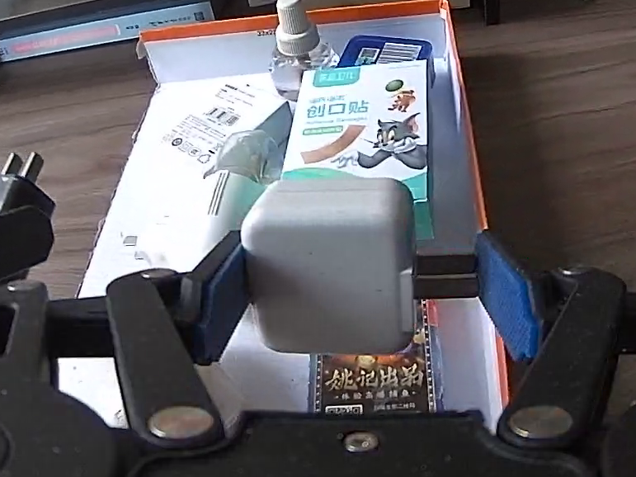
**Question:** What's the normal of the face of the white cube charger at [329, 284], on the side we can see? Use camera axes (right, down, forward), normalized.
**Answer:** (-0.18, 0.35, -0.92)

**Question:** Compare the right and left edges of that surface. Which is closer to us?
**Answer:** the right edge

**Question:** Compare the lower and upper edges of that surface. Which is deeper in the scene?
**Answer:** the lower edge

